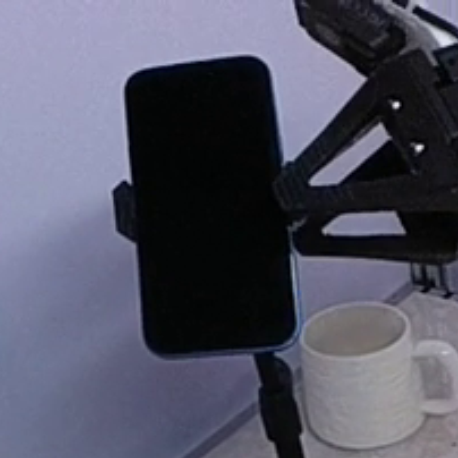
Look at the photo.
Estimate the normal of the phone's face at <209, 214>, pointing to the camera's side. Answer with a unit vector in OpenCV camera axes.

x=-0.13, y=-0.27, z=-0.95

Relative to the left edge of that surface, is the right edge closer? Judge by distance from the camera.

yes

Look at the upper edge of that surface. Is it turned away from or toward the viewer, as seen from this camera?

away

